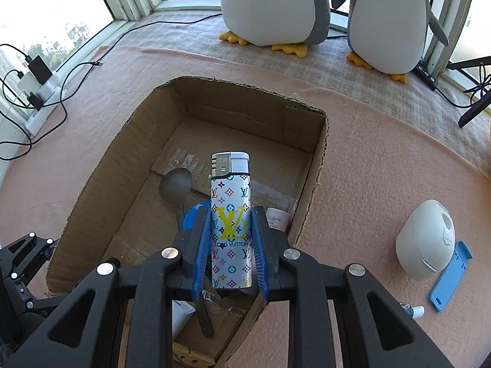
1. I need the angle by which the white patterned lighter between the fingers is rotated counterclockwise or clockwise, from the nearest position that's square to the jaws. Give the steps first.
Ends: upper <229, 151>; lower <233, 289>
Axis, lower to upper (right, down, forward): x=-0.04, y=-0.99, z=0.15
Fingers: x=-0.07, y=-0.37, z=0.93
Result: 2 degrees counterclockwise.
